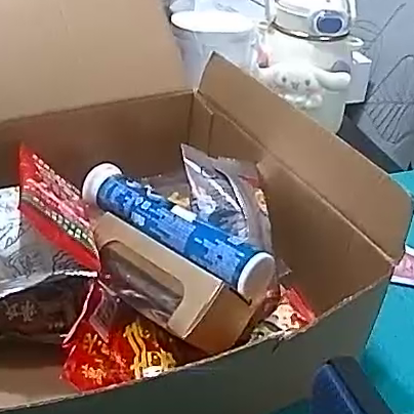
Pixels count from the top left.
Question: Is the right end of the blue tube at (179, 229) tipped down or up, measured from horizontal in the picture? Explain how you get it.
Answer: Ends: right (271, 283); left (87, 175)
Result: Down.

